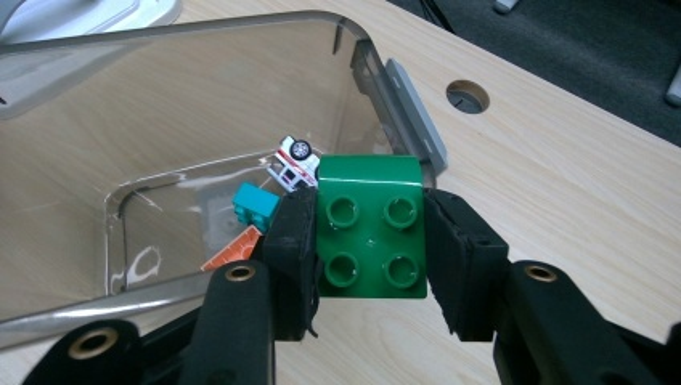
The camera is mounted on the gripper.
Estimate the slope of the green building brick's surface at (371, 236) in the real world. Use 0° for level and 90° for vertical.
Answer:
28 degrees
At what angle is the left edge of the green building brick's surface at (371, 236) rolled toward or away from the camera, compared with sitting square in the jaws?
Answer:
3 degrees away from the camera
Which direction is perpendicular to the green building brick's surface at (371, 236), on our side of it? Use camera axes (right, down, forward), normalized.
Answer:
(-0.04, 0.00, -1.00)
